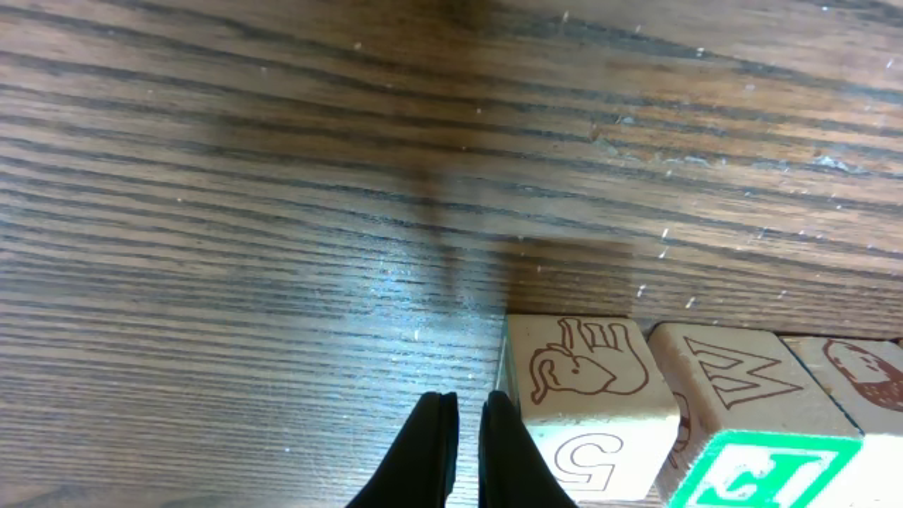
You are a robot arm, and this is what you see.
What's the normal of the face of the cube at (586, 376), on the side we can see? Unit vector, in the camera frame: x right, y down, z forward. x=0.03, y=-0.84, z=-0.54
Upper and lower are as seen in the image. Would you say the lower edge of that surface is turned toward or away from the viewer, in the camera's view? Toward the viewer
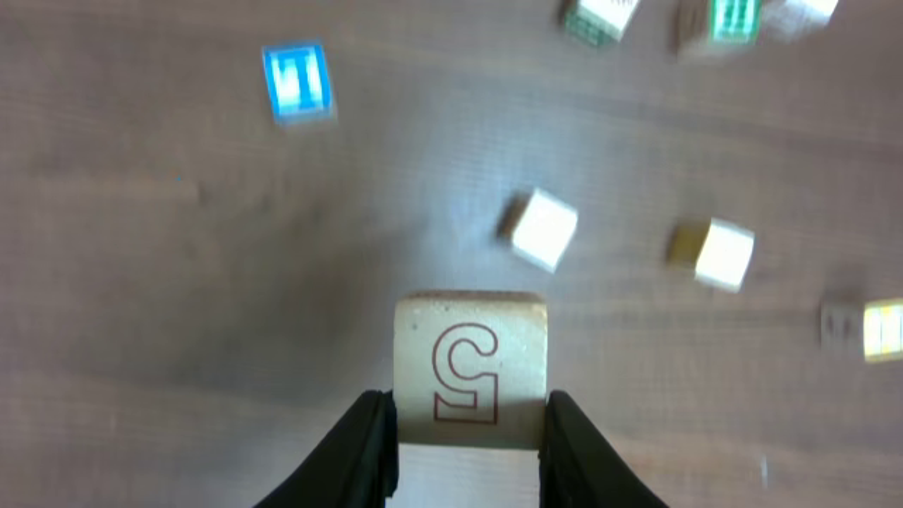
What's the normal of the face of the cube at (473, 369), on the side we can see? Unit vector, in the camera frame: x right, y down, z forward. x=-0.07, y=-0.02, z=-1.00
